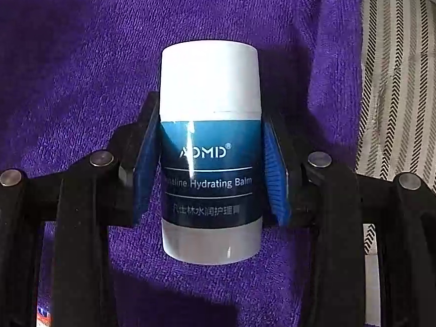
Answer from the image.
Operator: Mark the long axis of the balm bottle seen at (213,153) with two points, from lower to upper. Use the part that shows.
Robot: (215,264) and (211,40)
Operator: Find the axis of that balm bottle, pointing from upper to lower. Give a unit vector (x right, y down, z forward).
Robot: (0.02, 0.99, 0.12)
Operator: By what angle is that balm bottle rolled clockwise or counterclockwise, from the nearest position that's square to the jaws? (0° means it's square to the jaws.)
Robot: 2 degrees counterclockwise
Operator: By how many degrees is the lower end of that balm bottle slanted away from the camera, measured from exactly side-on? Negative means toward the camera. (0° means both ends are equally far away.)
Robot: 5
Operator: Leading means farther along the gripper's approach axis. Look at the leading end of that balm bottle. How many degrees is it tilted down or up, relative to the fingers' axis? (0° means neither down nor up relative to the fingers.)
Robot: 56 degrees up
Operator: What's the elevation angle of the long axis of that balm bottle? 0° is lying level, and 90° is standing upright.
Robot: 7 degrees
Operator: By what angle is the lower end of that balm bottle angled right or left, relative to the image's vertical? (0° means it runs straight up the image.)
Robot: 1 degree right
